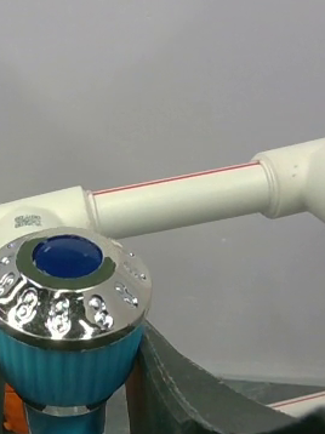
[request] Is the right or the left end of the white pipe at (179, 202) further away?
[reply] Right
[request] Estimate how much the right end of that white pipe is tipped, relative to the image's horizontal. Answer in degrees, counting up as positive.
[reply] 12
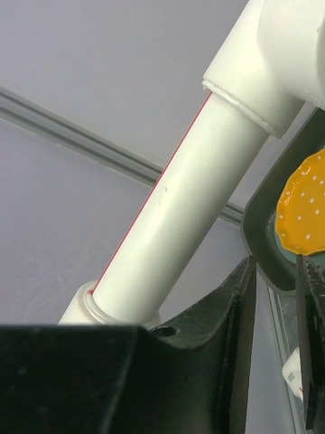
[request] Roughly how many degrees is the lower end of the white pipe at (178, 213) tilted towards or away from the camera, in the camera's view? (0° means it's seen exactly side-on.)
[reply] Away by 19°
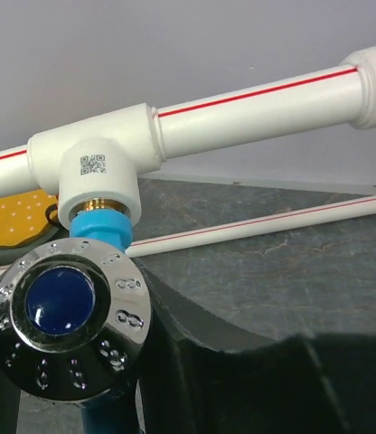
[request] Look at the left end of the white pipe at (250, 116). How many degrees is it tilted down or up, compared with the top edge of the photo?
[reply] Down by 13°
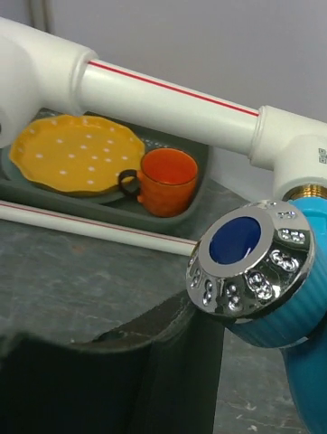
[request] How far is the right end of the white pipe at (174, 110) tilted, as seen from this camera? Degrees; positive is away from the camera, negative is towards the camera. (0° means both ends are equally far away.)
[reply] -5
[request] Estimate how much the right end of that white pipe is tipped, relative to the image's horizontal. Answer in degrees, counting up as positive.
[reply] -17
